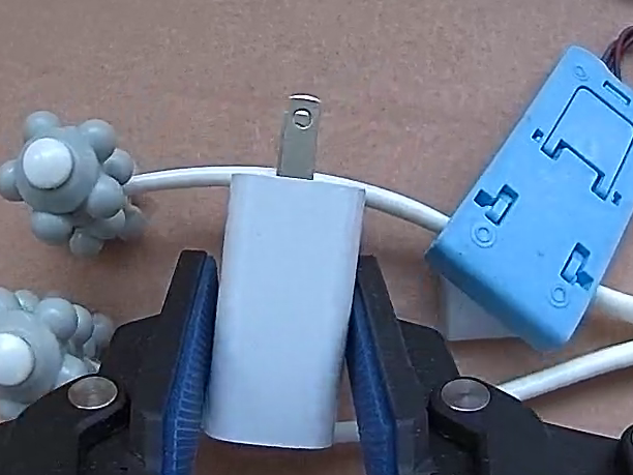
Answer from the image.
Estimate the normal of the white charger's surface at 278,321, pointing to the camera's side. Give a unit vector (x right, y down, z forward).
(0.04, 0.04, -1.00)

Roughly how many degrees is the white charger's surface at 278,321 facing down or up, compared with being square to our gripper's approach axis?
25 deg up

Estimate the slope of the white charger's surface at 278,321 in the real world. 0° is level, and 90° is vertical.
15 deg

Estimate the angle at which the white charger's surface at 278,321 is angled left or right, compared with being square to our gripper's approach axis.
2 deg left

